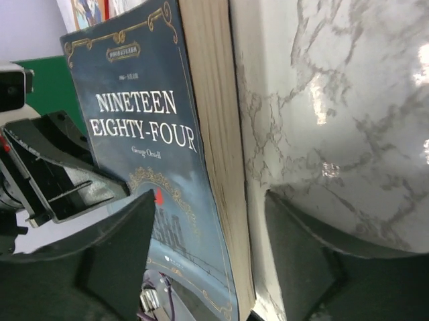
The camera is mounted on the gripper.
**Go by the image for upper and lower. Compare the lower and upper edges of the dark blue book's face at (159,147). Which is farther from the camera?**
lower

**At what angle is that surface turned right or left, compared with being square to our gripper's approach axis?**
left by 42 deg

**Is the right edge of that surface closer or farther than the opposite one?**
closer

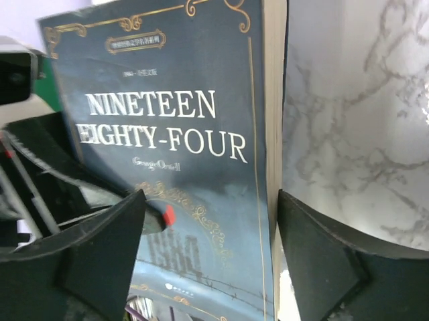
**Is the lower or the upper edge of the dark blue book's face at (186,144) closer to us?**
upper

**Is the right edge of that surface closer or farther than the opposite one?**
closer

